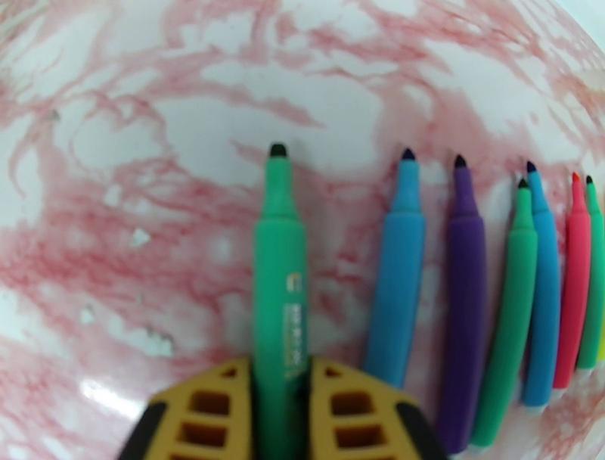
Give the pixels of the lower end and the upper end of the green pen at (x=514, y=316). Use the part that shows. (x=476, y=446) and (x=522, y=179)
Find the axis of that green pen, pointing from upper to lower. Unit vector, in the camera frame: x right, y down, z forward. x=-0.21, y=0.96, z=-0.19
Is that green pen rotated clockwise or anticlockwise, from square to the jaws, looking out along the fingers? clockwise
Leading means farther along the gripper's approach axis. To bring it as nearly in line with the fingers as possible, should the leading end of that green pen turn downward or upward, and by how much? turn it down by 50 degrees
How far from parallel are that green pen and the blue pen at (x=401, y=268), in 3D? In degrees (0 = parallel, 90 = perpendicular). 4 degrees
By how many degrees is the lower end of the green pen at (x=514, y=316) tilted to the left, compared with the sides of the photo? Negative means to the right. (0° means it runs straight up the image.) 10
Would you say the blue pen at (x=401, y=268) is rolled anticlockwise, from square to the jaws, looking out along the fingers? no
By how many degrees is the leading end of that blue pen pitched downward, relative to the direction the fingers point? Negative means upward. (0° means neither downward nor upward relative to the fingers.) -50
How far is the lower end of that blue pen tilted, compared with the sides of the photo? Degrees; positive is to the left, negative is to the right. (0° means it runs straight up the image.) 6
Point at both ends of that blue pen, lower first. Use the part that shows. (x=382, y=385) and (x=407, y=149)
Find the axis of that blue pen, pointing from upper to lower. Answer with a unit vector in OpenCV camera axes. x=-0.14, y=0.97, z=-0.20
